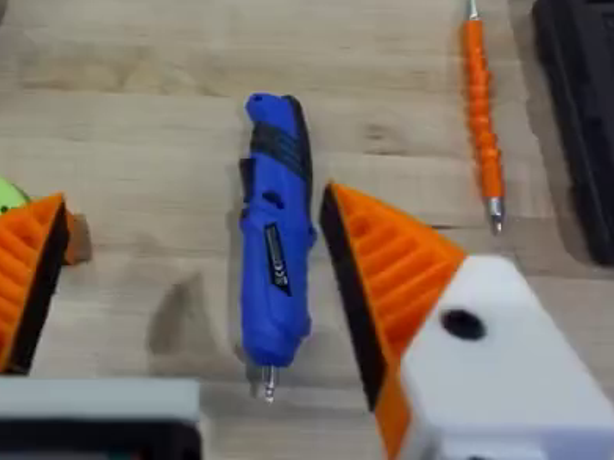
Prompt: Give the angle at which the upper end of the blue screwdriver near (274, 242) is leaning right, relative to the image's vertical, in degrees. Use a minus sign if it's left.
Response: 1

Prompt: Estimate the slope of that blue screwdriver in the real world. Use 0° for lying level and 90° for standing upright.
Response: 3 degrees.

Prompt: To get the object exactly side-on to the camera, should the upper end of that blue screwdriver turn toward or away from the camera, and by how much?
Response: Turn it toward the camera by 15 degrees.

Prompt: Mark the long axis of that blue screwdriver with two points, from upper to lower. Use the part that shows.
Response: (277, 93) and (271, 401)

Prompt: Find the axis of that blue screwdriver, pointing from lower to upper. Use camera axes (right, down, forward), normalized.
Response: (0.01, -0.96, 0.27)

